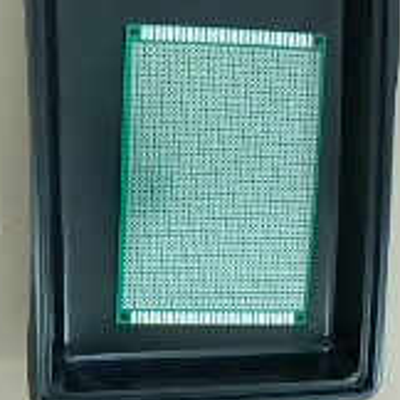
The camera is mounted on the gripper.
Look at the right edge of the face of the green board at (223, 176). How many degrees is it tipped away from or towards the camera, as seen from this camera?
11° away from the camera
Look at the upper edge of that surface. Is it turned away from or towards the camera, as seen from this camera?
towards the camera
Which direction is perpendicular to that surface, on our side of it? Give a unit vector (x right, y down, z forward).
[0.16, 0.17, -0.97]
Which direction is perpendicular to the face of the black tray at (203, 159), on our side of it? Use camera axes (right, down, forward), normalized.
[0.17, 0.17, -0.97]
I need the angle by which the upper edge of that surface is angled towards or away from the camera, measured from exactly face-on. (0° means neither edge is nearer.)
7° towards the camera
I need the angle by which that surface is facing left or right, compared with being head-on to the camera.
10° right
